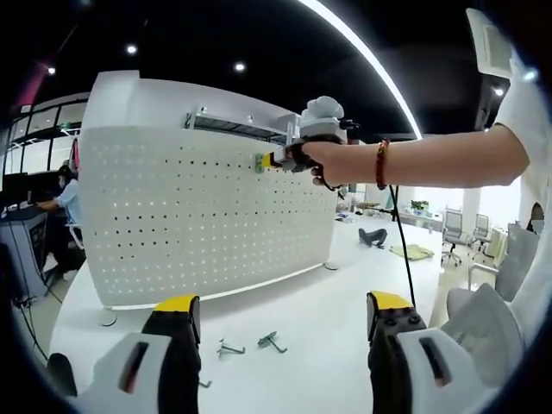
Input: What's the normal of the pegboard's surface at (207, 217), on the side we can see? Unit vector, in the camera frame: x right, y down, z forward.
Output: x=0.60, y=0.16, z=-0.79
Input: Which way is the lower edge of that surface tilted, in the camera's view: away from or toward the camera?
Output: Away from the camera.
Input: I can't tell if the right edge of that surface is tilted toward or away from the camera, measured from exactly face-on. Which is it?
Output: Away from the camera.
